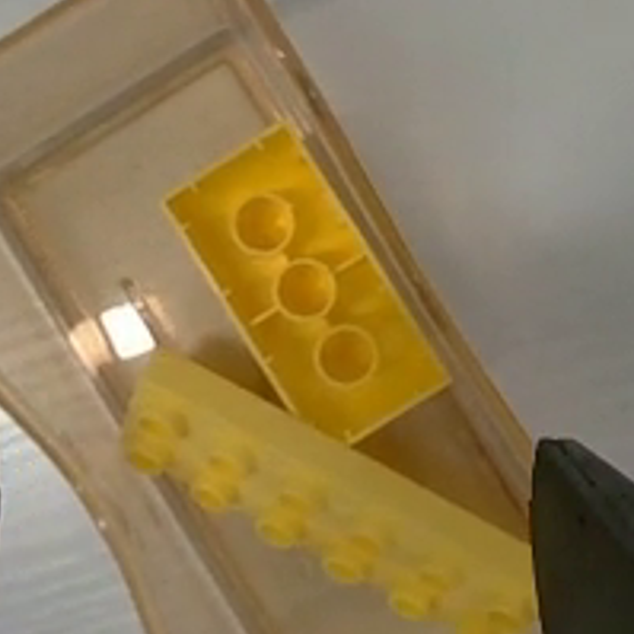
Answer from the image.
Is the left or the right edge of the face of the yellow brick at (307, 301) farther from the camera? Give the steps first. Normal (right, down, forward): x=-0.15, y=0.01, z=-0.99
Result: Left.
